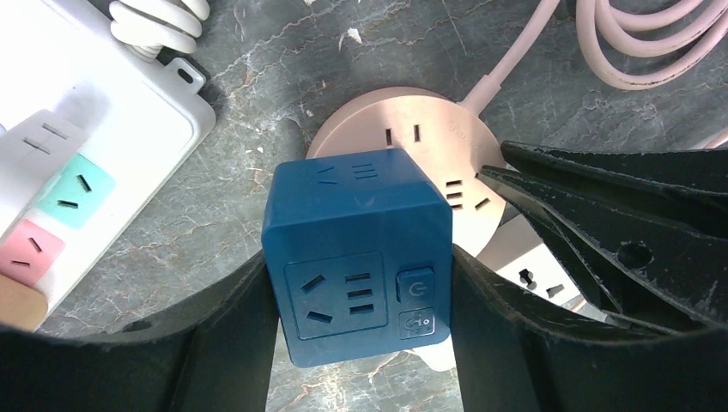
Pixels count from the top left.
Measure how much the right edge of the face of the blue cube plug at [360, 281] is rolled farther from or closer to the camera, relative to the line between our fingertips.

9° farther.

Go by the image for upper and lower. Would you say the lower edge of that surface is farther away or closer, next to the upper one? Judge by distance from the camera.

Farther away.

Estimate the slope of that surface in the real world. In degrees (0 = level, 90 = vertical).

4°.

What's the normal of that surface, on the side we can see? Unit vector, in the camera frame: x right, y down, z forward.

x=0.14, y=0.39, z=-0.91

